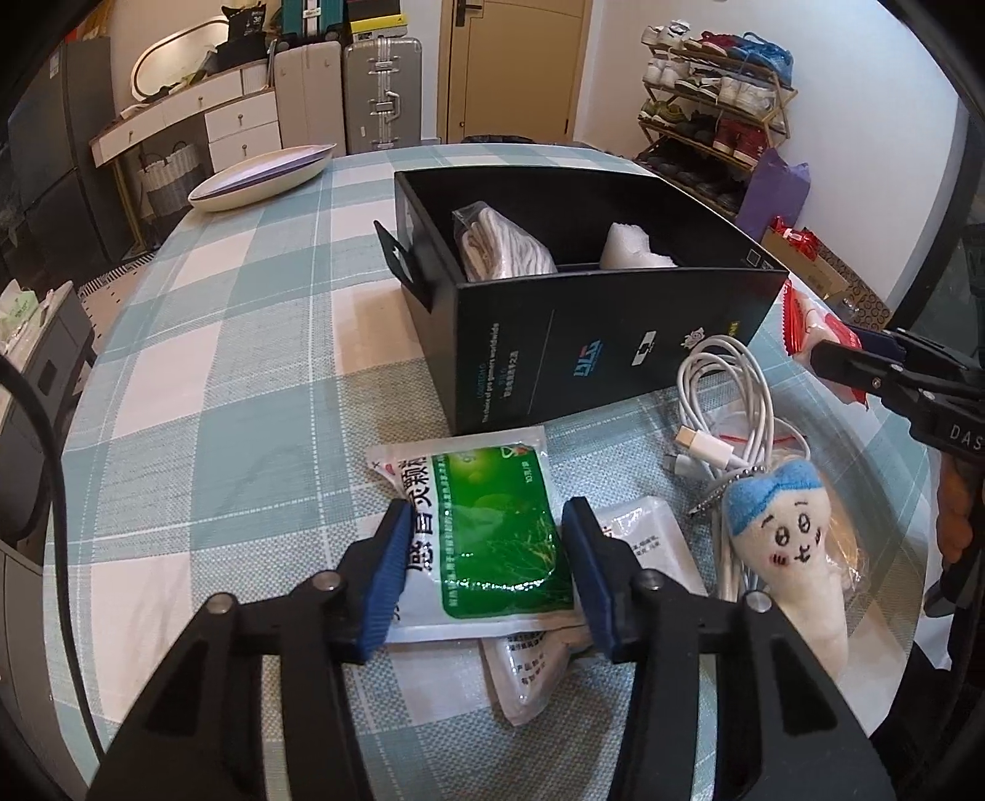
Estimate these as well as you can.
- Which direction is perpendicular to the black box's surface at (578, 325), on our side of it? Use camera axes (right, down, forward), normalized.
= x=0.34, y=0.74, z=-0.58
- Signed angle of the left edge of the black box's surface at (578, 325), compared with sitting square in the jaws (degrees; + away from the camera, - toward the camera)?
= -20
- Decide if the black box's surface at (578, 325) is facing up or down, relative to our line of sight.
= down
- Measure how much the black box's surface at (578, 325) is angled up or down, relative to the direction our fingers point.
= down by 37°
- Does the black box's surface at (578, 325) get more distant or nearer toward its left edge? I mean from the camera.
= nearer
